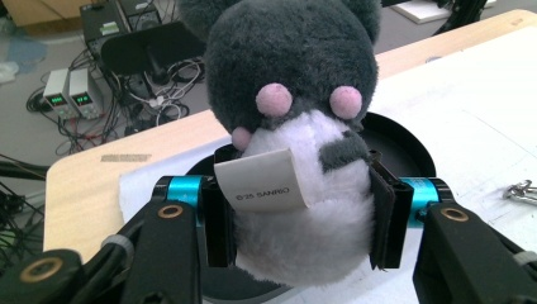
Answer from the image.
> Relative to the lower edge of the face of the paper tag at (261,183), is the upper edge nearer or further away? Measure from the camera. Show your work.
Normal (right, down, forward): [-0.20, 0.52, -0.83]
Result: Nearer
